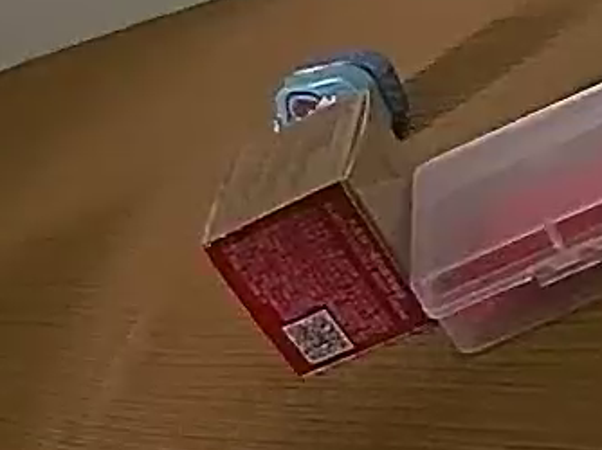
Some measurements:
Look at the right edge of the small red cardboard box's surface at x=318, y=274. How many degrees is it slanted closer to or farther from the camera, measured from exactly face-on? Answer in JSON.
{"direction": "closer", "degrees": 15}
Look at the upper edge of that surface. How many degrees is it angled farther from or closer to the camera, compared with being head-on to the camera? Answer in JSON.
{"direction": "closer", "degrees": 33}
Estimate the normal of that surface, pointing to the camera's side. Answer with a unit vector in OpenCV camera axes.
x=-0.23, y=0.49, z=-0.84
